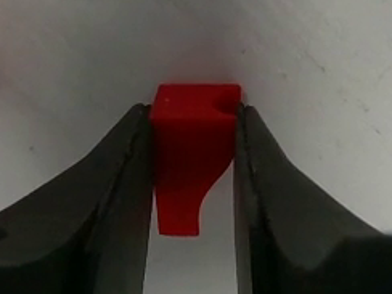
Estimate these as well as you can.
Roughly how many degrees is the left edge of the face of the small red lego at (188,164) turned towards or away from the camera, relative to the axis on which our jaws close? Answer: Towards the camera by 1 deg.
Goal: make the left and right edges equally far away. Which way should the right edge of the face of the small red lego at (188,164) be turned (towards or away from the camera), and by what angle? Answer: Turn it away from the camera by 2 deg.
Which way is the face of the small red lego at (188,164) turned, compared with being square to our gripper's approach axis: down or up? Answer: Up.
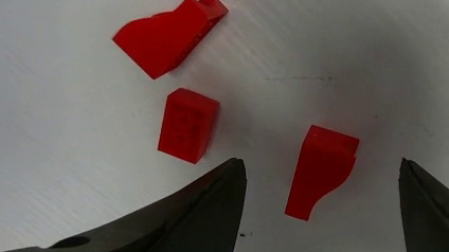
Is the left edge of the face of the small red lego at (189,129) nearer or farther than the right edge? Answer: Farther.
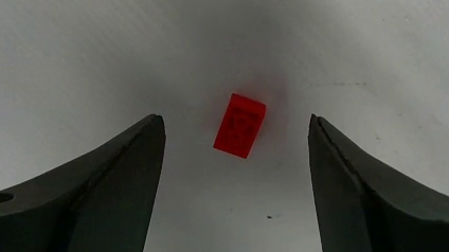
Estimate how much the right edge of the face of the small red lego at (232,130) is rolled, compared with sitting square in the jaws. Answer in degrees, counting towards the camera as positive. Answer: -1
